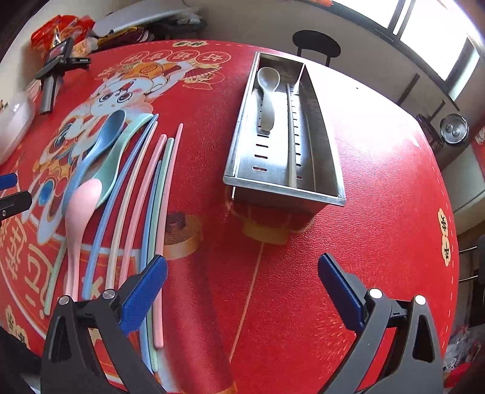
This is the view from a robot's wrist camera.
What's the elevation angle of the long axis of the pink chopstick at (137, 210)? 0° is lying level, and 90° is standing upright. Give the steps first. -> Ends: upper (165, 134); lower (122, 288)
Axis, lower to upper (right, down, forward): x=0.08, y=-0.89, z=0.44
Up: x=0.11, y=-0.44, z=-0.89
Result: 1 degree.
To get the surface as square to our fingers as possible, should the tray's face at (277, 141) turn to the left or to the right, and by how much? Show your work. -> Normal (right, down, forward): x=0.11, y=-0.45, z=-0.89
Fingers: x=-0.01, y=-0.23, z=0.97
Result: Turn it 7 degrees left.
